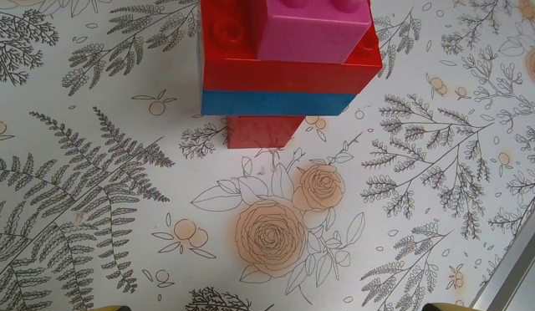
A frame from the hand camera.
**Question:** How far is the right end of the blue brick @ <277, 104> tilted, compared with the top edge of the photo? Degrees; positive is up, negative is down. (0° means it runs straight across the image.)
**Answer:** -1

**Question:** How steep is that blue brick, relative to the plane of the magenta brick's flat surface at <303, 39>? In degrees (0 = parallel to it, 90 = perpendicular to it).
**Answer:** 0°.

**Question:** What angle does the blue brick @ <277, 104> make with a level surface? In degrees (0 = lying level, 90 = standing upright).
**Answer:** 0°.

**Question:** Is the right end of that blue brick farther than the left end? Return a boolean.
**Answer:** True

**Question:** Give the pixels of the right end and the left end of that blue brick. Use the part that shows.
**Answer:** <354, 105> and <201, 103>

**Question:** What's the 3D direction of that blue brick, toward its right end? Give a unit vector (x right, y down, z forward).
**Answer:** [0.97, -0.03, 0.24]

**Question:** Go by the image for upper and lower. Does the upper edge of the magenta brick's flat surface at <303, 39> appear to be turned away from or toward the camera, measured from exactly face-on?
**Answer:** Toward the camera.

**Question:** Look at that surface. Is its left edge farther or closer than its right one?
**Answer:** Closer.

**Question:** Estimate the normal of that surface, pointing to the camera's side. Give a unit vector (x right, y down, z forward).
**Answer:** [0.11, 0.93, -0.35]

